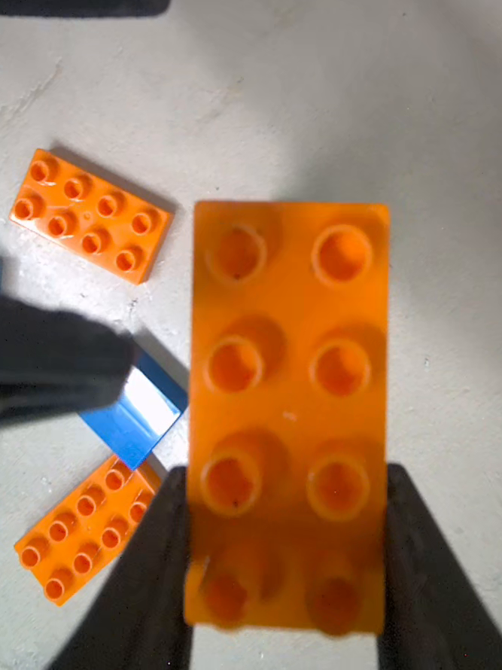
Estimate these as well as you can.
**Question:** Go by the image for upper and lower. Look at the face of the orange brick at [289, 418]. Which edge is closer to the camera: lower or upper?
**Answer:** the upper edge

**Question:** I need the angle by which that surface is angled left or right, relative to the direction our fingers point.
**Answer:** 2 degrees left

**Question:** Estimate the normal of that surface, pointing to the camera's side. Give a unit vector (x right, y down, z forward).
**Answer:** x=-0.10, y=0.10, z=-0.99

